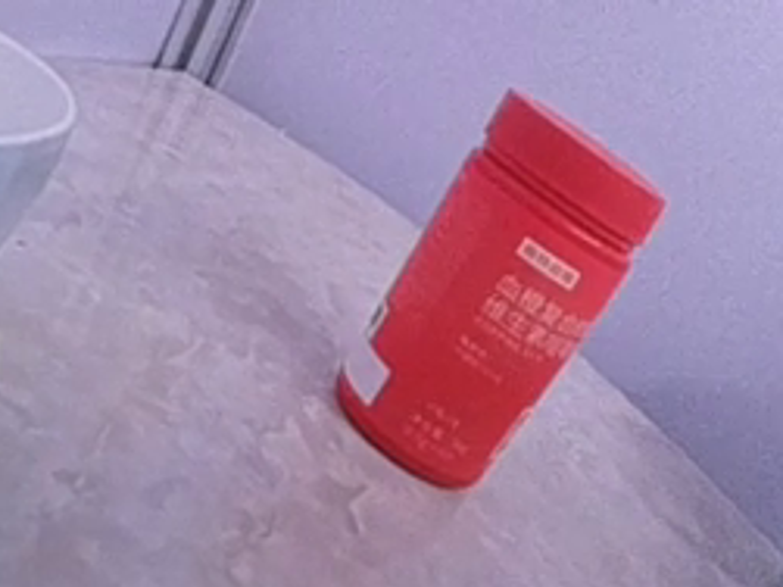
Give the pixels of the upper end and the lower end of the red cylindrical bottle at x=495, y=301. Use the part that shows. x=594, y=142 and x=391, y=457
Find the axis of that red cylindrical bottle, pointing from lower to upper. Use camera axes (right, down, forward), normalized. [0.53, -0.82, -0.24]
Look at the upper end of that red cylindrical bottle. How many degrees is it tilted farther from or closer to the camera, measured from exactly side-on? 11 degrees closer
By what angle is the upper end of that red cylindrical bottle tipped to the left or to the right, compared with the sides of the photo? 33 degrees right
